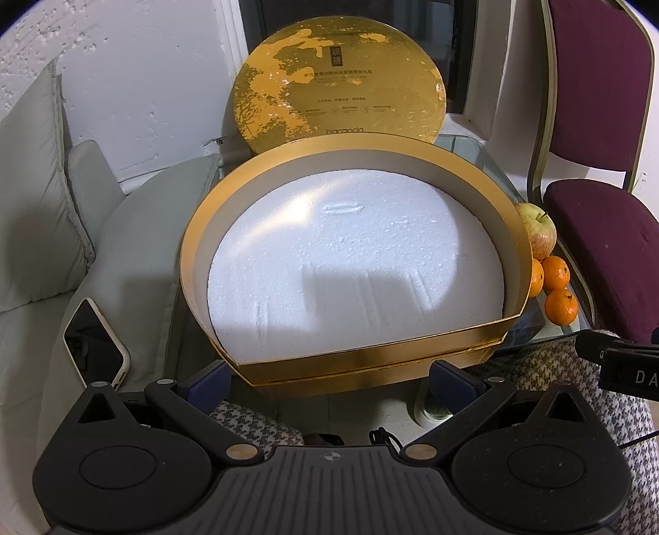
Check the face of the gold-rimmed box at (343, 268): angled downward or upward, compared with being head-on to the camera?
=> up
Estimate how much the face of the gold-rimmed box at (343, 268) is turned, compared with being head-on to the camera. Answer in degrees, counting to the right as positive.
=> -3
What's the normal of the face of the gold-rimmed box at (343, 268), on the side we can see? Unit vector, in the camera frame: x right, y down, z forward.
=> x=-0.08, y=-0.61, z=-0.78
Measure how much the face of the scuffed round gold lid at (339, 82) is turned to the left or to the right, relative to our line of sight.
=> 0°
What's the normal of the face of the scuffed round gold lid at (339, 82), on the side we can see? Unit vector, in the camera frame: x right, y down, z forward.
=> x=-0.03, y=0.04, z=-1.00
